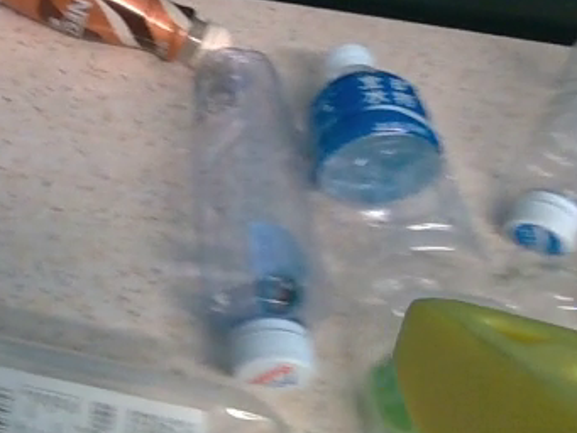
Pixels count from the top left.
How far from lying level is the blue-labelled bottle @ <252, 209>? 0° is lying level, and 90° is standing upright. 3 degrees.
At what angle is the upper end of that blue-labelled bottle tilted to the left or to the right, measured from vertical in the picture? 7 degrees left.
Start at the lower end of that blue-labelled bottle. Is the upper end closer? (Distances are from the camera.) No.
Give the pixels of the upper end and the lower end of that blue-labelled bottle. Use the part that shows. <232, 48> and <273, 386>
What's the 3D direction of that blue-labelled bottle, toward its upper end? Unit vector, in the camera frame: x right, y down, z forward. (-0.11, -0.84, 0.53)
